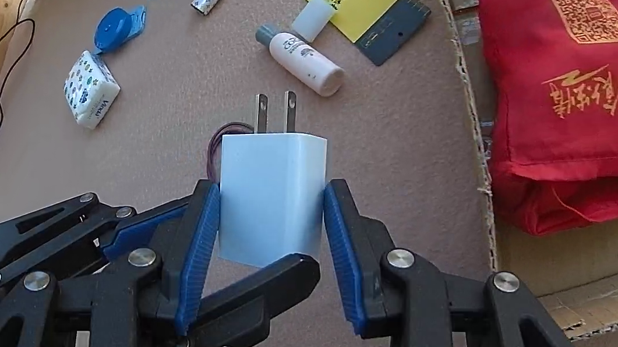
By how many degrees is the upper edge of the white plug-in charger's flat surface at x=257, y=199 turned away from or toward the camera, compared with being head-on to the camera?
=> toward by 4 degrees
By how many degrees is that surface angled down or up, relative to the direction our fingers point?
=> up by 27 degrees
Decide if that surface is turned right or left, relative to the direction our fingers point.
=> left
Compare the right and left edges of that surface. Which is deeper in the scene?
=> left
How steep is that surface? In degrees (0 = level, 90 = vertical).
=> 10 degrees
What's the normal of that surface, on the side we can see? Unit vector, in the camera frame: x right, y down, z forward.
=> [-0.33, 0.01, -0.94]
